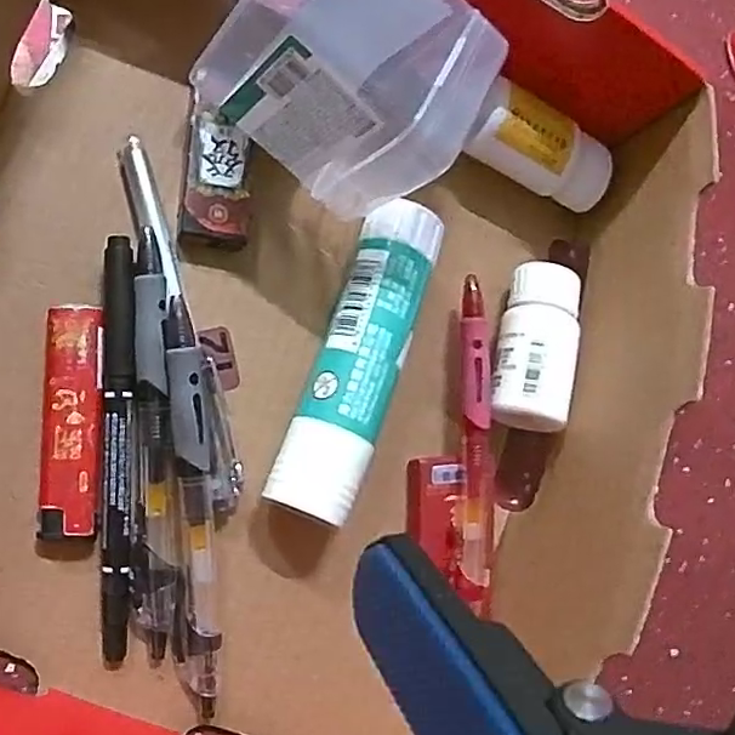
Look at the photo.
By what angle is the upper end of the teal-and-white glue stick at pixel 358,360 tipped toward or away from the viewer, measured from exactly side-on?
away by 16 degrees
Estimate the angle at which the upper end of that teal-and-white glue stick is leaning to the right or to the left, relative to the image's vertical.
right by 19 degrees
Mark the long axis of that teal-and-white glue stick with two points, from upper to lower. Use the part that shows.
407,199 and 299,517
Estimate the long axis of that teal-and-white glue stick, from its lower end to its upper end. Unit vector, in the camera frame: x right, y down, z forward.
[0.32, -0.91, 0.27]
